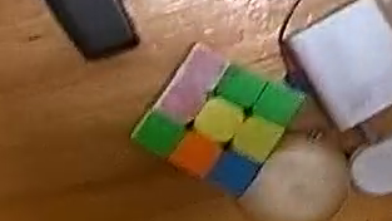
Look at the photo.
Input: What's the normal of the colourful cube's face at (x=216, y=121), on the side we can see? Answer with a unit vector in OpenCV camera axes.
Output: x=0.05, y=0.10, z=-0.99
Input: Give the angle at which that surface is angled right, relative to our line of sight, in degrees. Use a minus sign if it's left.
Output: 4
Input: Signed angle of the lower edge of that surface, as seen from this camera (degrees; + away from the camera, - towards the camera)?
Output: 7
